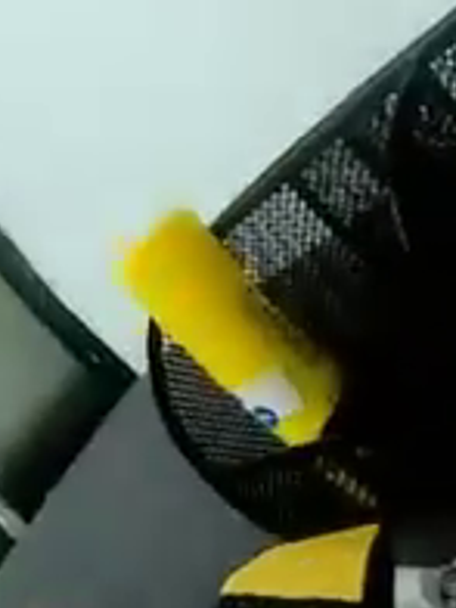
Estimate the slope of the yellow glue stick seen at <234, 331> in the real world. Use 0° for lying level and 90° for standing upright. 89 degrees
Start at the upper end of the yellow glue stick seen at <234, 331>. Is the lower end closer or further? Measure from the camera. further
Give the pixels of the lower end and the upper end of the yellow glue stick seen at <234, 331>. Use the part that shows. <329, 424> and <144, 234>
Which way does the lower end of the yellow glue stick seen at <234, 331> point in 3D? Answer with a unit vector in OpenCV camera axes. x=0.69, y=0.71, z=0.12
